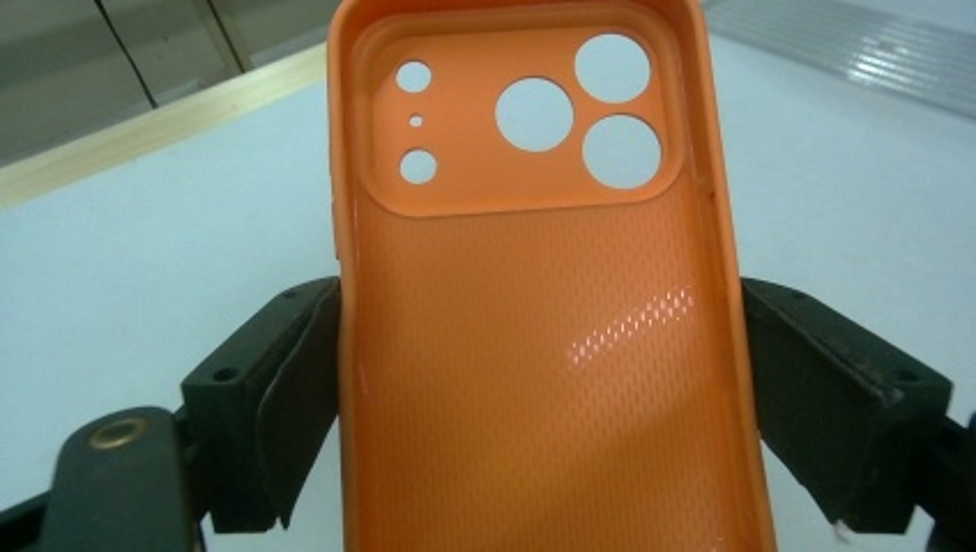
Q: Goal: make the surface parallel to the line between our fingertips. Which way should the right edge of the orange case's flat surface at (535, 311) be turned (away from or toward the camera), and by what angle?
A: turn it 1° away from the camera
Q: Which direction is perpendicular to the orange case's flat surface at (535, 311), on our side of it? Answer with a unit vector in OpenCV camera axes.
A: [-0.01, -0.13, -0.99]
